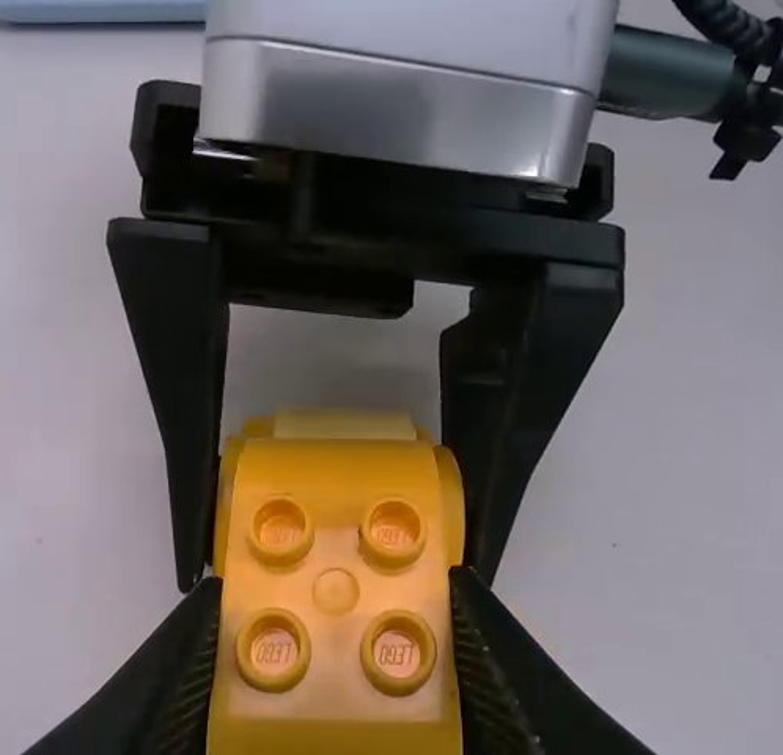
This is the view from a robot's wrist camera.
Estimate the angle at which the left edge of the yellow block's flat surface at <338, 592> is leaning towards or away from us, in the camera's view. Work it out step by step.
Normal (right, down, forward): (0.11, -0.57, -0.81)
Result: 2° towards us.
